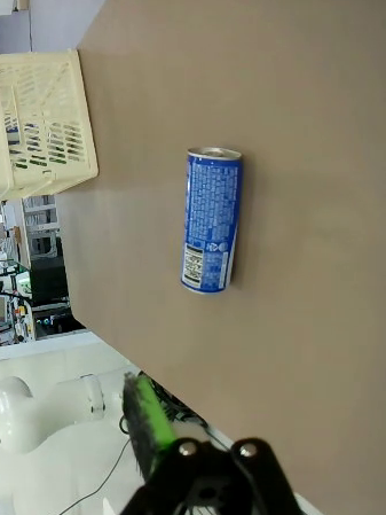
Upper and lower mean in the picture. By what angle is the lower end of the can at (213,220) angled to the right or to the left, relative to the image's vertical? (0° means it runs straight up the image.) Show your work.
Ends: lower (205,293); upper (216,147)
Result: 4° to the left
